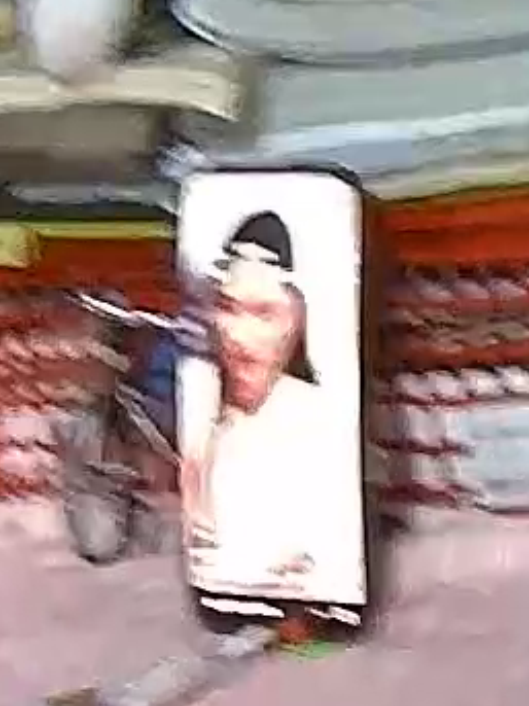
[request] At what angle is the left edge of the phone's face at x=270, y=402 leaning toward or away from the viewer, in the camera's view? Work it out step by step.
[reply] Normal (right, down, forward): (-0.46, 0.00, -0.89)
Result: Away by 27 degrees
